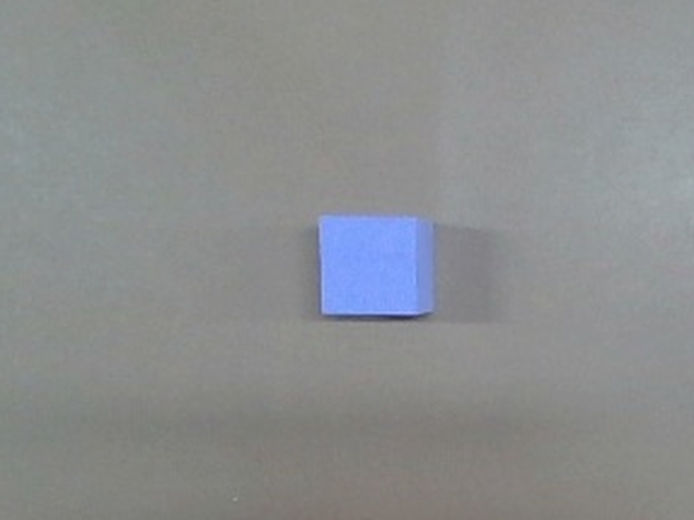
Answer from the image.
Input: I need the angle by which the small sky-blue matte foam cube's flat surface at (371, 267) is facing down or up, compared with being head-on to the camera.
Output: 1 degree down
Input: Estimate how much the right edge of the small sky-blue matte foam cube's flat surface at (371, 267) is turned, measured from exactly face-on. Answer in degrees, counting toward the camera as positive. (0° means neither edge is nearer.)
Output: 15
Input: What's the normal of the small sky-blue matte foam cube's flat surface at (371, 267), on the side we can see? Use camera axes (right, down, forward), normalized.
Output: (-0.28, 0.02, -0.96)
